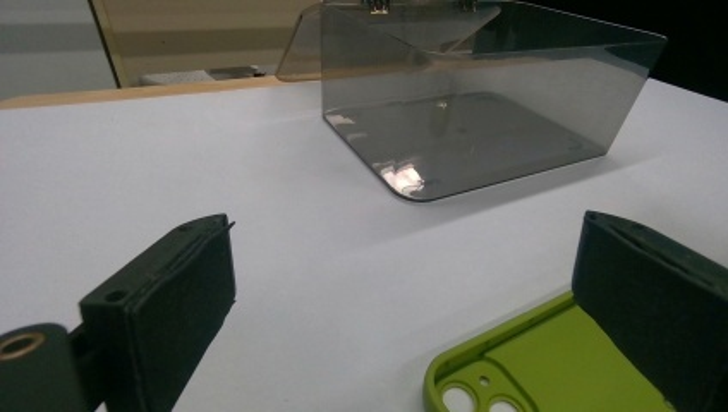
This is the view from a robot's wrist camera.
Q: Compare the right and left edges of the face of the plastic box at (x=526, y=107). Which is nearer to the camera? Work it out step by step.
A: Normal (right, down, forward): x=0.44, y=0.58, z=-0.69
Result: The left edge.
